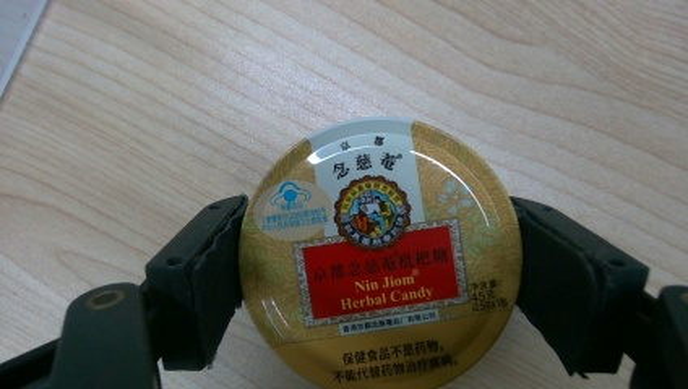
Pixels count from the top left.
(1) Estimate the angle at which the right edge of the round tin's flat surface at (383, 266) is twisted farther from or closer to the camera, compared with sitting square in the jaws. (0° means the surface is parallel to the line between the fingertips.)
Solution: 0 deg
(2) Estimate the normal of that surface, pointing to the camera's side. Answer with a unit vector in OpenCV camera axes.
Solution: x=0.00, y=0.03, z=-1.00
